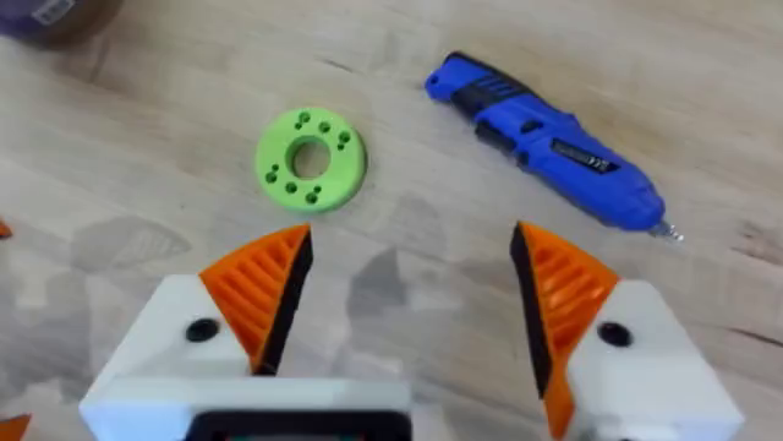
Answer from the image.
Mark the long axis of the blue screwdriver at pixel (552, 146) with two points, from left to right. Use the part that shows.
(437, 63) and (681, 240)
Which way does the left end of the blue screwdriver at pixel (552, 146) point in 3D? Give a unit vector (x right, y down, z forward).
x=-0.75, y=-0.63, z=0.21
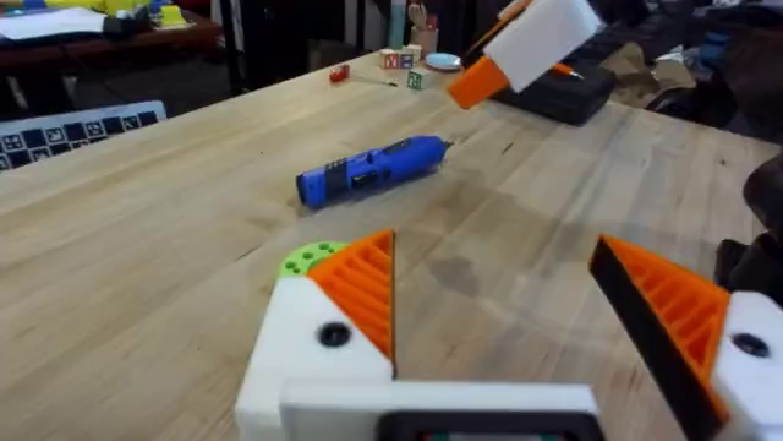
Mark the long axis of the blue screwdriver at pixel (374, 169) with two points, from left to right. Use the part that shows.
(298, 192) and (451, 145)
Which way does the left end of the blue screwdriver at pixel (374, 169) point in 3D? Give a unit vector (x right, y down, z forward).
x=-0.83, y=0.31, z=-0.46
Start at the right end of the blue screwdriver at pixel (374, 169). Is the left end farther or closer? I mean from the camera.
Closer.
